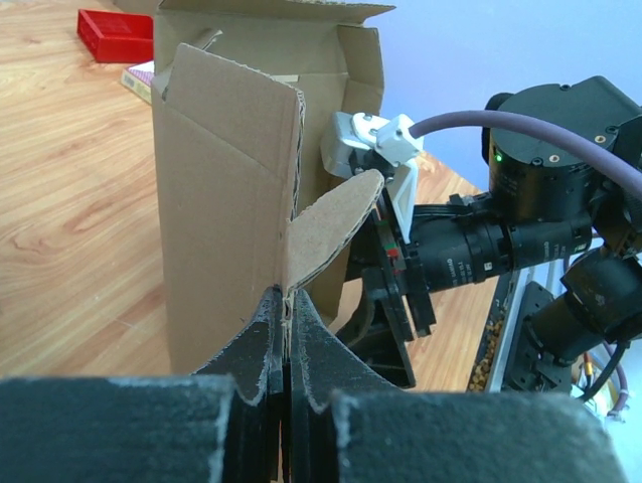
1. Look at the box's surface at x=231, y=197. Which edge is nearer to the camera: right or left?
right
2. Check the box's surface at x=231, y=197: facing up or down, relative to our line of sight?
down
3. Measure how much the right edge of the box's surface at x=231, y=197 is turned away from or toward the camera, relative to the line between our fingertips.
toward by 51 degrees
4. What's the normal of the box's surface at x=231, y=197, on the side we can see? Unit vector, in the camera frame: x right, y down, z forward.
(-0.73, 0.23, -0.64)
